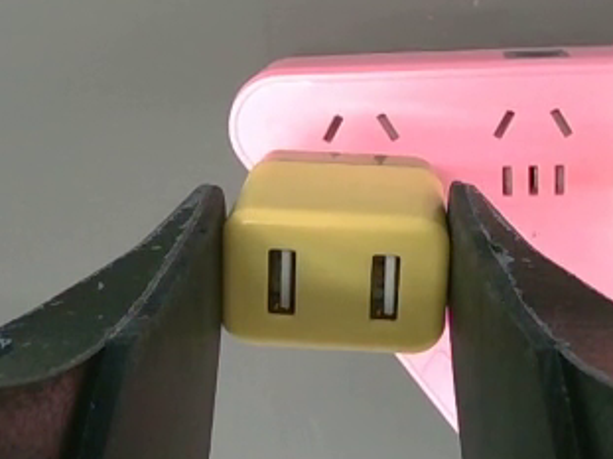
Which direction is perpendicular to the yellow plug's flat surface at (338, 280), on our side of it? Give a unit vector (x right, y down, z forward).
(-0.09, 0.32, -0.94)

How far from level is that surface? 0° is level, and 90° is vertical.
12 deg

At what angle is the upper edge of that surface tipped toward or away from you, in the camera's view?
toward by 22 deg

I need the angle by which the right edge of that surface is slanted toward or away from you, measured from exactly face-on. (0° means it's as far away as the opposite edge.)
toward by 3 deg

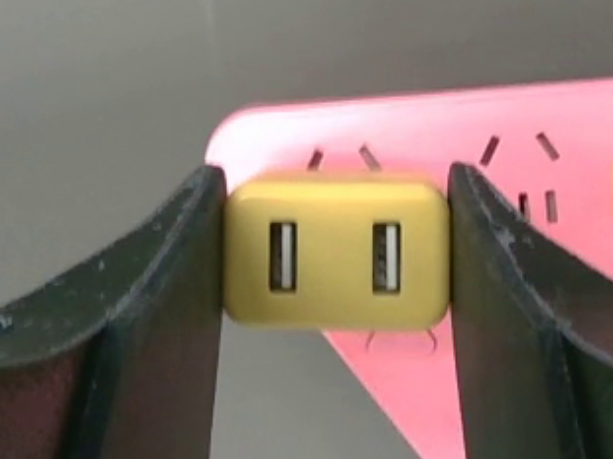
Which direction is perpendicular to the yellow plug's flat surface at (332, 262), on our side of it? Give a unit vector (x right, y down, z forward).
(-0.08, 0.19, -0.98)

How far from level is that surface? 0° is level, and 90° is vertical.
8 deg

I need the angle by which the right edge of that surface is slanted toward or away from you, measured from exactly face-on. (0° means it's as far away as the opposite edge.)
toward by 3 deg

